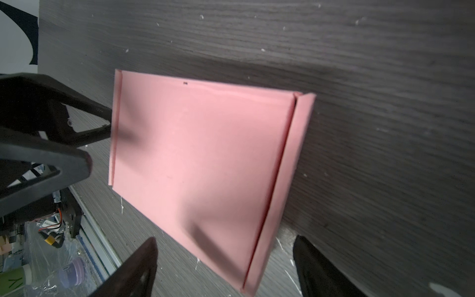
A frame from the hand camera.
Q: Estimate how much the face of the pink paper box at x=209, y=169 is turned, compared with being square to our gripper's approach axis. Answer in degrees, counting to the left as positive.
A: 33
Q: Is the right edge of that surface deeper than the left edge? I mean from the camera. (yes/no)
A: No
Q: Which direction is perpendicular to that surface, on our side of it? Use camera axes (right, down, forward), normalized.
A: [-0.45, 0.03, -0.89]
